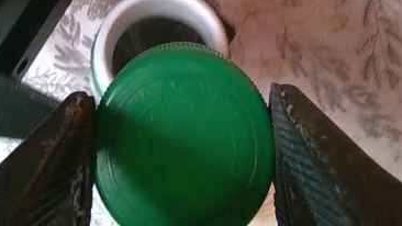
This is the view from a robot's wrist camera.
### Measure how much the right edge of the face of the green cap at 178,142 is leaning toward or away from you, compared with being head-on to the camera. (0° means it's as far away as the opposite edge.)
0°

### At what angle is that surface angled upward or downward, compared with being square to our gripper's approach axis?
Up by 39°

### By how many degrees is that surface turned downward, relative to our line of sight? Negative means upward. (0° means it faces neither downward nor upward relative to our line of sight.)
10

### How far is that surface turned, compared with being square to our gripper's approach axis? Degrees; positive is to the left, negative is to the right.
0

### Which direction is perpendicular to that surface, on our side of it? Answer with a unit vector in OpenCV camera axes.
x=0.05, y=0.11, z=-0.99

